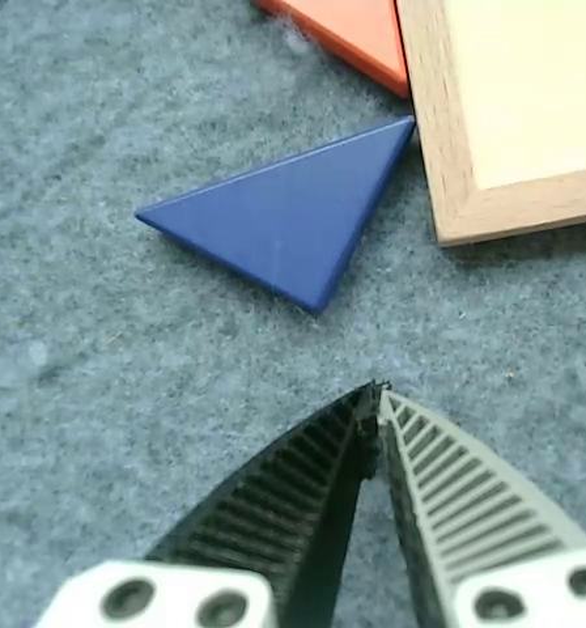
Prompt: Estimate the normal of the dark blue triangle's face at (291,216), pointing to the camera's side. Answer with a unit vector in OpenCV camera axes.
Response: x=-0.23, y=-0.05, z=-0.97

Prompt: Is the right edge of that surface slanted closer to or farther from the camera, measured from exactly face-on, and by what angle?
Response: 14° closer

